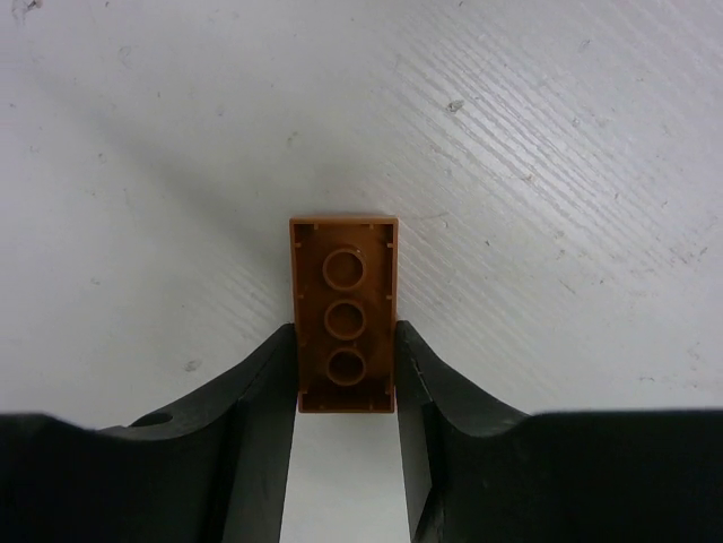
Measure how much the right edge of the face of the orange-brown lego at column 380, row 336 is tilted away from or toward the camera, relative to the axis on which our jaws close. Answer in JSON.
{"direction": "away", "degrees": 1}
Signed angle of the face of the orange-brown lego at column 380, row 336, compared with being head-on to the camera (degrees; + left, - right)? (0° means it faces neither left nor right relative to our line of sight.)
-3
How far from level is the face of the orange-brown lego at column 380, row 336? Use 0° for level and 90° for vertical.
2 deg.
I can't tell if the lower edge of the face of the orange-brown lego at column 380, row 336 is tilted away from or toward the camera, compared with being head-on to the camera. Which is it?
Away.
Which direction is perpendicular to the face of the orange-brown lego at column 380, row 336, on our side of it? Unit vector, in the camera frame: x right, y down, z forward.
(0.02, 0.22, -0.98)
